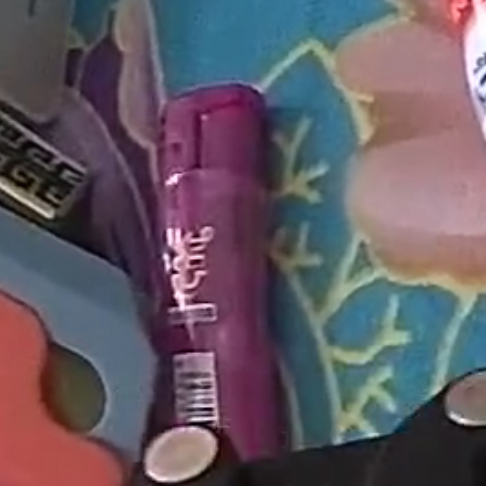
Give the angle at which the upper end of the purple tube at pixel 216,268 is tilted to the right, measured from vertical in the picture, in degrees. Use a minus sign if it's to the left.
-2
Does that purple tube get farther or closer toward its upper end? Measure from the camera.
Farther.
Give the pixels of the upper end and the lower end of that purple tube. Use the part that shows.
218,80 and 229,455
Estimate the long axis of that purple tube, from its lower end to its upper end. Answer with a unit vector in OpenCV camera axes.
(0.03, -0.96, 0.28)
